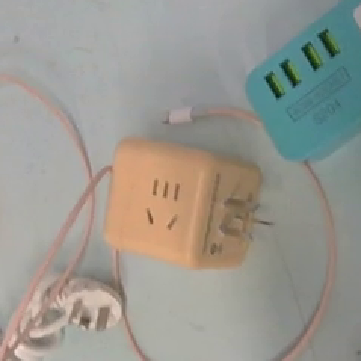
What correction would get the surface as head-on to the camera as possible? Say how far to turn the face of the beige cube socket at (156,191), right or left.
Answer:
turn it 36 deg right
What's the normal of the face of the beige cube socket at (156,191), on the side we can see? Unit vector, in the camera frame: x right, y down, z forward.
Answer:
x=-0.55, y=-0.08, z=-0.83
